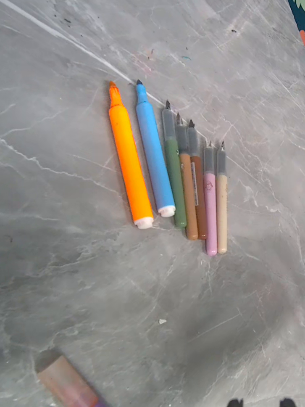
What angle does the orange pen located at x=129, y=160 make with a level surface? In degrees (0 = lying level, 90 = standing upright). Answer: 0°.
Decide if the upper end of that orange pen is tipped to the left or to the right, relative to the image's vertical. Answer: To the left.
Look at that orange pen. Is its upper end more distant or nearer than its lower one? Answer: More distant.
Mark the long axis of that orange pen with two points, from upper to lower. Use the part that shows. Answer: x=110, y=81 and x=145, y=228
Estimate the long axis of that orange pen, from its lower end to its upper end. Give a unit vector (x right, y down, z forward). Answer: x=-0.19, y=-0.92, z=0.33
